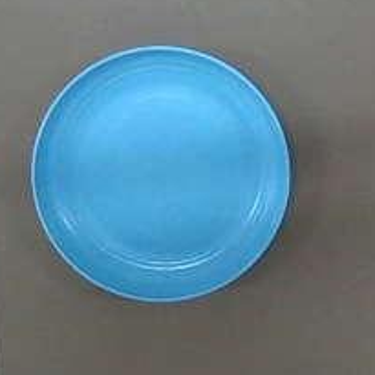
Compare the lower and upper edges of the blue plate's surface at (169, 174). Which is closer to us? The upper edge
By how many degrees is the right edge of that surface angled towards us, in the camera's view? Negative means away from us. 5
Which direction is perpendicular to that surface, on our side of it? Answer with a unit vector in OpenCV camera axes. (-0.07, 0.25, -0.97)
